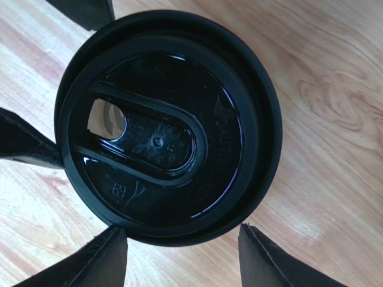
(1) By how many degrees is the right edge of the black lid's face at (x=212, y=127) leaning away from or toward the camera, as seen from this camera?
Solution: 4 degrees toward the camera
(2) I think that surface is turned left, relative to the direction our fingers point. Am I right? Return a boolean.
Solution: true
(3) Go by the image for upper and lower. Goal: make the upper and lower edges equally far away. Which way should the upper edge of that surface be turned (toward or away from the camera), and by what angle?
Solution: turn it 5 degrees away from the camera
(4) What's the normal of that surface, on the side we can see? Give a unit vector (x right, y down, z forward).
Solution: x=-0.13, y=0.13, z=-0.98
